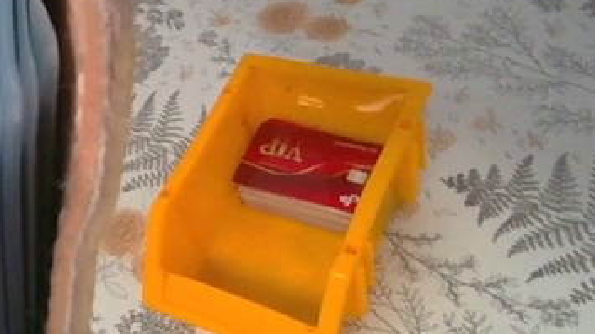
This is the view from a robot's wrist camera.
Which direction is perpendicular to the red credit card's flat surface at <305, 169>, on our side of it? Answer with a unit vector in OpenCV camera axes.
(-0.12, -0.56, -0.82)

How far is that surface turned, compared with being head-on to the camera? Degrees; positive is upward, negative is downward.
34

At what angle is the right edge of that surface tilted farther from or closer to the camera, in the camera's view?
8° closer.

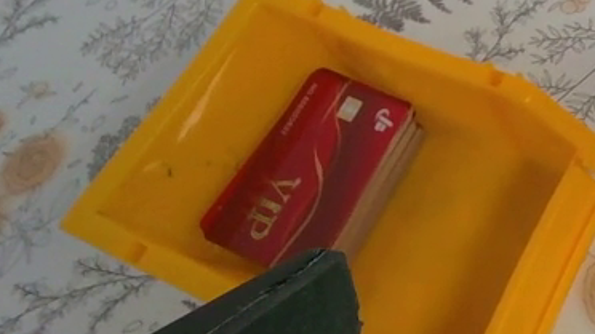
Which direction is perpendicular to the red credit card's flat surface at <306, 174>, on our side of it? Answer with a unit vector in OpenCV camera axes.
(-0.40, -0.30, -0.86)

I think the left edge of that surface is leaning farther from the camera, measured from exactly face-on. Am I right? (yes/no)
Yes.

